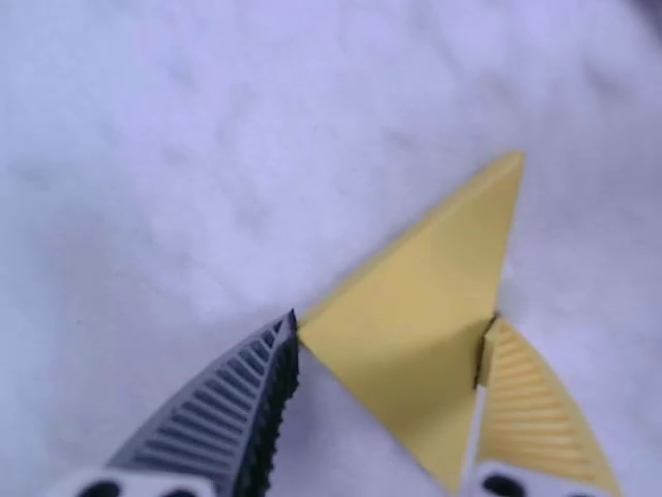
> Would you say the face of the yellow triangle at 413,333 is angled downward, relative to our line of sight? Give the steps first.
Normal (right, down, forward): (-0.07, 0.27, -0.96)
Result: yes
